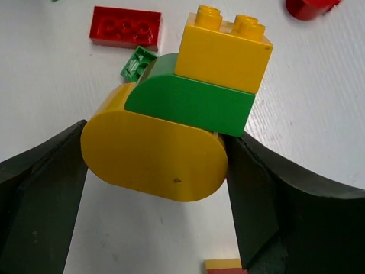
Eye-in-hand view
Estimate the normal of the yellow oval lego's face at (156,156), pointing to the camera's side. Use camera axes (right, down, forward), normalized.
(-0.02, 0.48, -0.88)
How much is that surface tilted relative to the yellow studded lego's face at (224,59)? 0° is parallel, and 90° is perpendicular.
1°.
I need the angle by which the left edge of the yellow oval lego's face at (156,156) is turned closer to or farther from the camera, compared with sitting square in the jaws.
Farther by 3°.
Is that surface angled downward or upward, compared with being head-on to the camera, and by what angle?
Down by 33°.
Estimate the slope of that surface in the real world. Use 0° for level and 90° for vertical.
28°.
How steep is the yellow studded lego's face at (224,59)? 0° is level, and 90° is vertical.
29°.
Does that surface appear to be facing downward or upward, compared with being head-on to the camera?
Down.
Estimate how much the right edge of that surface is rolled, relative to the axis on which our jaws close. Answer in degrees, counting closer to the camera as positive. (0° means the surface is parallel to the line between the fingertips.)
4
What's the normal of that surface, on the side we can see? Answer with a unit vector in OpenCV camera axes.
(-0.03, 0.49, -0.87)
